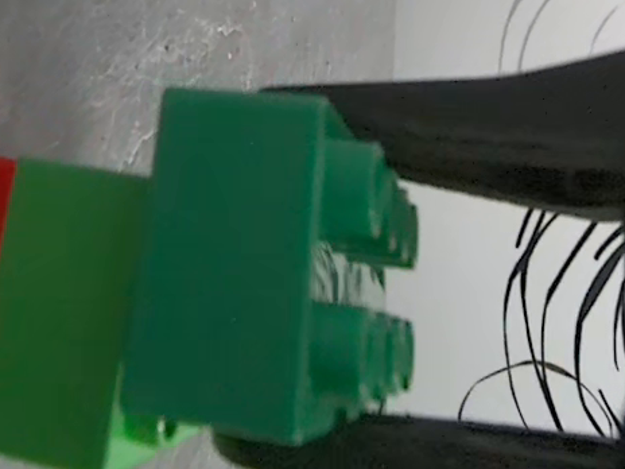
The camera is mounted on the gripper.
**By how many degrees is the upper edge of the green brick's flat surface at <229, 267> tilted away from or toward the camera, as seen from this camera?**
Away from the camera by 3°.

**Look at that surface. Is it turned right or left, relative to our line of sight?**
Left.

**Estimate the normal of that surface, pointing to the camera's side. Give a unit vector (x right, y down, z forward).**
(-0.17, -0.08, -0.98)

